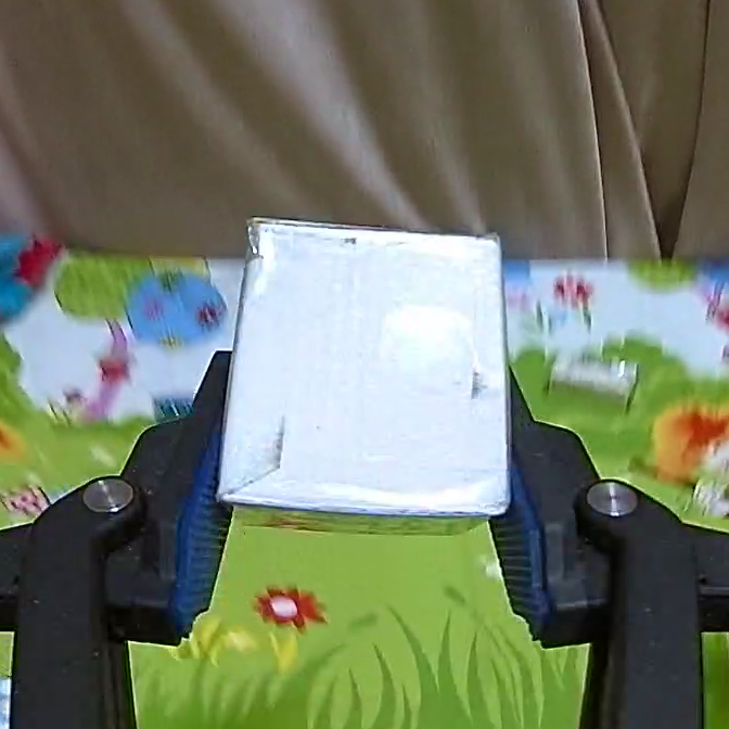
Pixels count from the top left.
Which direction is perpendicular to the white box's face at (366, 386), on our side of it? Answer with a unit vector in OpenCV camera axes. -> (0.03, -0.32, -0.95)
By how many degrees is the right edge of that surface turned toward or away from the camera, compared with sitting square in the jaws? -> 0°
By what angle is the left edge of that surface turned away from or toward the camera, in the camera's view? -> 2° toward the camera
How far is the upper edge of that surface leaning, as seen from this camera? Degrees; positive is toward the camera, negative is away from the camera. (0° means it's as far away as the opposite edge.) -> -17
